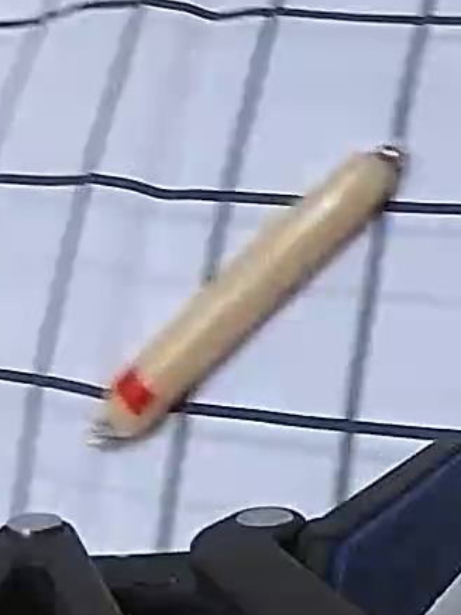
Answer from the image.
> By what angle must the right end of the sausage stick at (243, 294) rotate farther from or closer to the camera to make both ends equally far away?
turn it 2° farther from the camera
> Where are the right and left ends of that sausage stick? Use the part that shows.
(402, 150) and (93, 444)
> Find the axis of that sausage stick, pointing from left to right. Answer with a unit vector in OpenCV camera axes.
x=0.74, y=-0.67, z=-0.06
